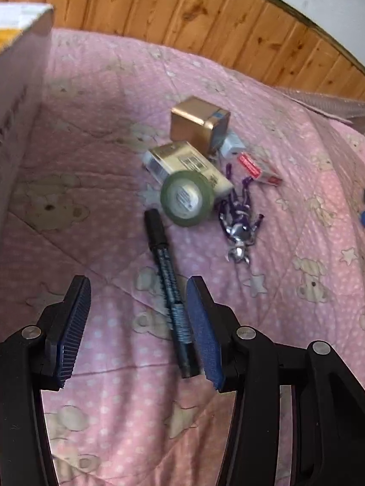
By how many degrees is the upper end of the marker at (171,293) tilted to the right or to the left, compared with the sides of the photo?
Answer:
14° to the left
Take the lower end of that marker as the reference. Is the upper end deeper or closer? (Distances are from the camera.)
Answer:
deeper
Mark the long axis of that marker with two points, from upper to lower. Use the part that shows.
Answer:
(150,209) and (192,376)
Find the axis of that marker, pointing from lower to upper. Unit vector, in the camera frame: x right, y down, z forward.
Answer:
x=-0.27, y=-0.87, z=0.40
